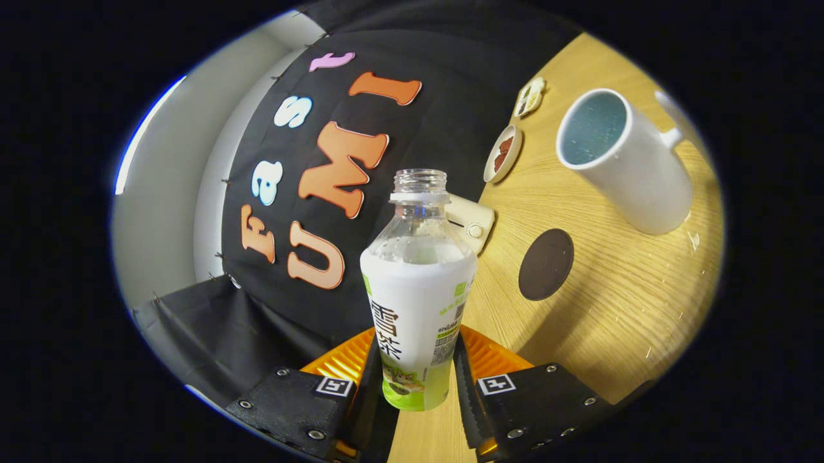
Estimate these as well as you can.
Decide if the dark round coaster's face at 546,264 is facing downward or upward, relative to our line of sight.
Up.

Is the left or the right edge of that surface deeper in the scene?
Left.

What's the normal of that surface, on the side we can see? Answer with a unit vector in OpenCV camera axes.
[-0.92, -0.38, 0.01]

